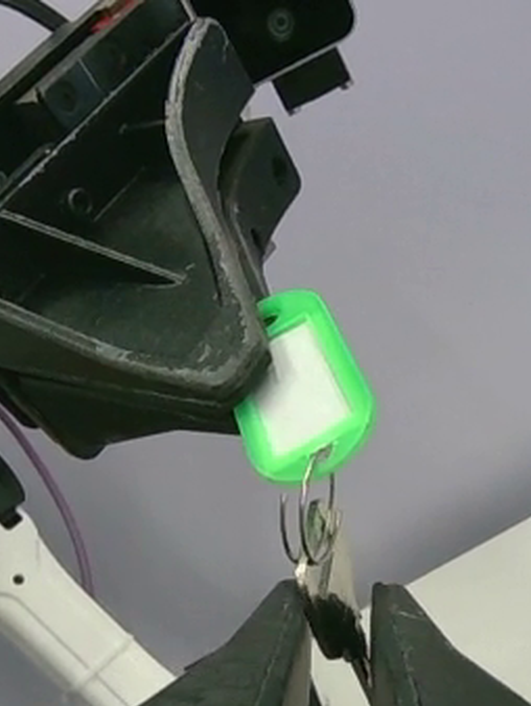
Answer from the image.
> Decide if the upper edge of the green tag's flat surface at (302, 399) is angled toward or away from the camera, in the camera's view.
away
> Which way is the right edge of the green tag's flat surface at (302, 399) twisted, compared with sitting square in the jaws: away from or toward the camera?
toward
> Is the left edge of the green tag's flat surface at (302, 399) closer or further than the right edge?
further
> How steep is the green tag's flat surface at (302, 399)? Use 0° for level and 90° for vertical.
18 degrees
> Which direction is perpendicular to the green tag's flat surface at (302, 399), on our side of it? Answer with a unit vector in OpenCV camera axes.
[-0.47, -0.67, -0.57]
